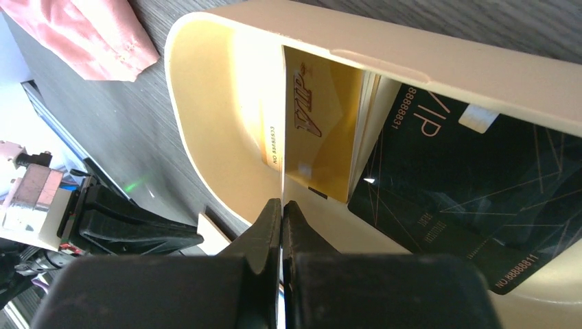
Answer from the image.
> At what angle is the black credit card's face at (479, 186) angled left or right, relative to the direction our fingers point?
Left by 39 degrees
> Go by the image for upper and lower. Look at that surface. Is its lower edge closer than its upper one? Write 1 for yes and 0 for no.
0
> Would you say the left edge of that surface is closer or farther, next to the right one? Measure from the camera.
Farther
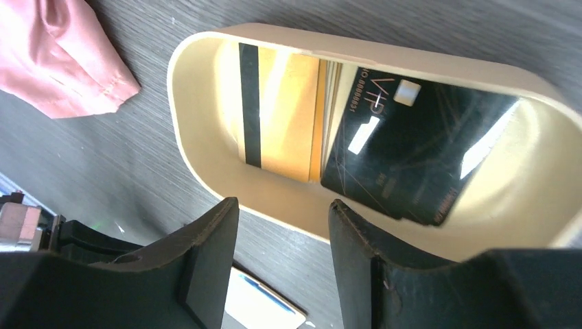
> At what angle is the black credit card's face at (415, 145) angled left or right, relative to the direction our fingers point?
Left by 28 degrees
